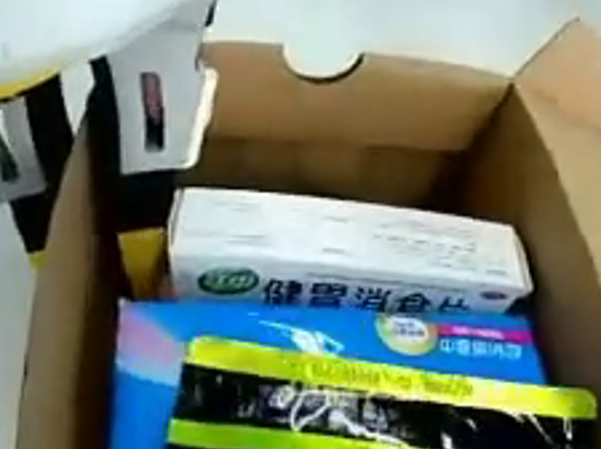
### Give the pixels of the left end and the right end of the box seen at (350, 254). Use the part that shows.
(167, 245) and (531, 275)

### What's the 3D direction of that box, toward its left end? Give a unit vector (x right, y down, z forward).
[-0.99, -0.08, -0.10]

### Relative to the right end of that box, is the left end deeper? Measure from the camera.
No

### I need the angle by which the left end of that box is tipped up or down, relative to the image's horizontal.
Up by 5 degrees

